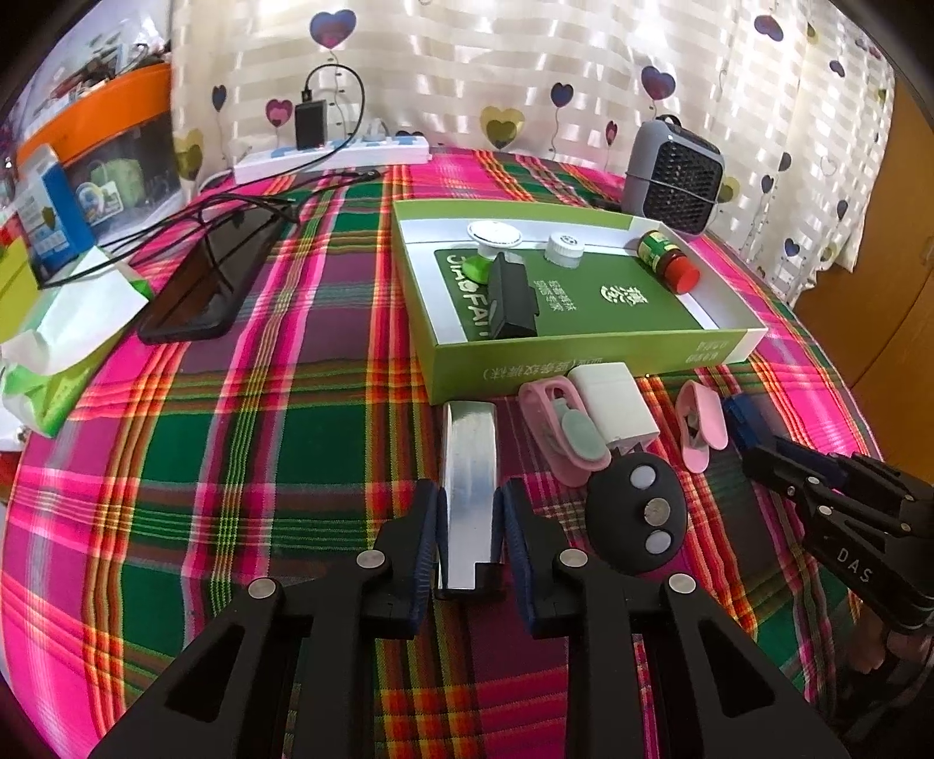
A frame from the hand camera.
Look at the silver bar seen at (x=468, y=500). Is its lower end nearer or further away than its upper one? nearer
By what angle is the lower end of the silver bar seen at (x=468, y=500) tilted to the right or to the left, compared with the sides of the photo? 2° left
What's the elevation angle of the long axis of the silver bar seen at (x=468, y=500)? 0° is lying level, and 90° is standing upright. 0°
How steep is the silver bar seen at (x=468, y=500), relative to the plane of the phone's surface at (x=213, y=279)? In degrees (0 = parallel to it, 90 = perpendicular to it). 1°
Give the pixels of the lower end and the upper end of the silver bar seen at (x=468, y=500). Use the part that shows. (x=464, y=598) and (x=472, y=401)
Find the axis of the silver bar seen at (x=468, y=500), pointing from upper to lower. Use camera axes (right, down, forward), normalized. [-0.04, 0.76, -0.65]
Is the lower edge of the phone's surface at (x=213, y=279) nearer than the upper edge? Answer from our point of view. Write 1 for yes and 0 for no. 1
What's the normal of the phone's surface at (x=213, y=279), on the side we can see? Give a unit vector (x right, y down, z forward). [0.13, -0.63, -0.76]
